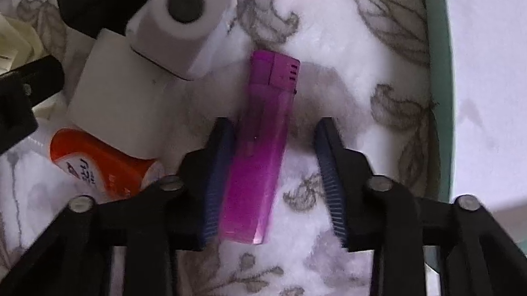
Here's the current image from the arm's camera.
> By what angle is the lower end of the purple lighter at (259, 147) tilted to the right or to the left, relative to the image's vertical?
11 deg left
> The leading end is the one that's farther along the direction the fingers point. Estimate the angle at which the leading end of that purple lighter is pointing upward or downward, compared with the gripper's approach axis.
60 deg up
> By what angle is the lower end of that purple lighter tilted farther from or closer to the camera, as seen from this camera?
4 deg farther
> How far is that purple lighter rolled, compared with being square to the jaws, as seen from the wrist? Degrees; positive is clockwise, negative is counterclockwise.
13
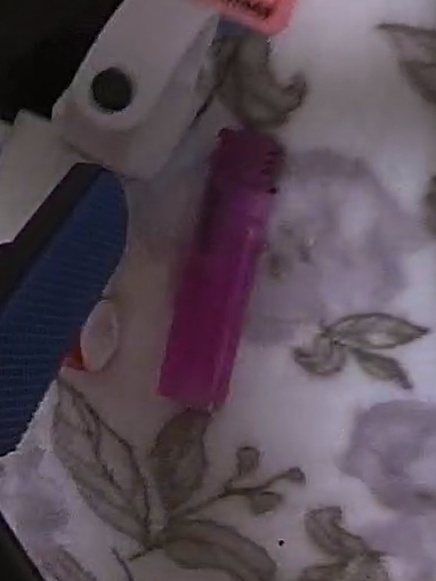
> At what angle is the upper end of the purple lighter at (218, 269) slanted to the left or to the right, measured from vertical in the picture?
13 deg right
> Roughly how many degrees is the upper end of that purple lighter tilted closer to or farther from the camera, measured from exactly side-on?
2 deg closer
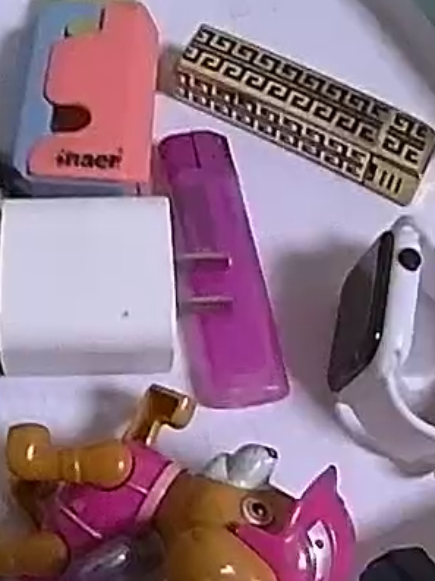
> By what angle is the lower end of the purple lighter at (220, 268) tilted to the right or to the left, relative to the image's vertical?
11 deg right
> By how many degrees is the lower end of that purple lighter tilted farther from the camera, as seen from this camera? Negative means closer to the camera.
-28
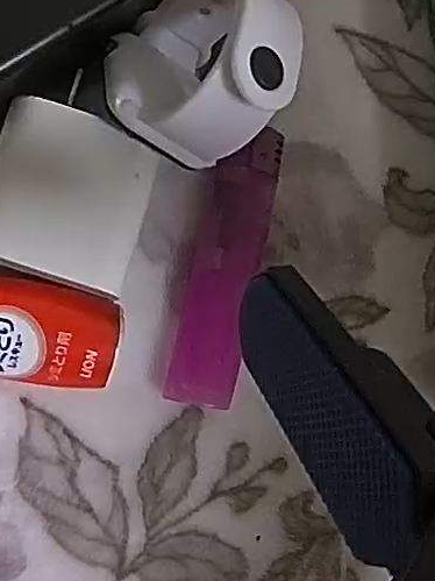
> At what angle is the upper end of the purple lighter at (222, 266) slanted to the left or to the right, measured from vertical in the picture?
14 deg right
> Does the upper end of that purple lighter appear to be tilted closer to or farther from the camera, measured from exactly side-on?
farther
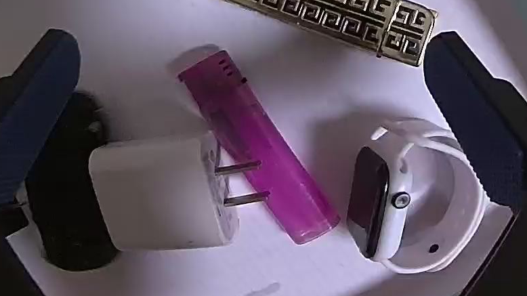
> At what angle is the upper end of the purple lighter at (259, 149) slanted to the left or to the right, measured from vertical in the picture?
36 deg left
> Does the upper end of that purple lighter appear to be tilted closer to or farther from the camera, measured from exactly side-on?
closer
